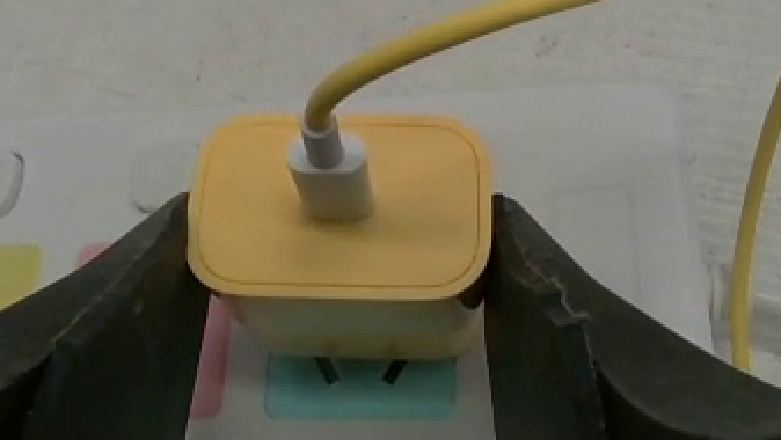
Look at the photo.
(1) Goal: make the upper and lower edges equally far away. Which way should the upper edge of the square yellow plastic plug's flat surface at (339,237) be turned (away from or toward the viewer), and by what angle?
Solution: turn it 23° toward the viewer
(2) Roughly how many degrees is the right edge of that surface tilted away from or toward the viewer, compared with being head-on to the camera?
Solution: 6° toward
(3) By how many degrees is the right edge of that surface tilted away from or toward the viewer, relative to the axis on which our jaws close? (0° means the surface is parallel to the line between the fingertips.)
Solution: 3° toward
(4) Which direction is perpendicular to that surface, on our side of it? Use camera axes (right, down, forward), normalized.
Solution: x=-0.04, y=-0.41, z=-0.91
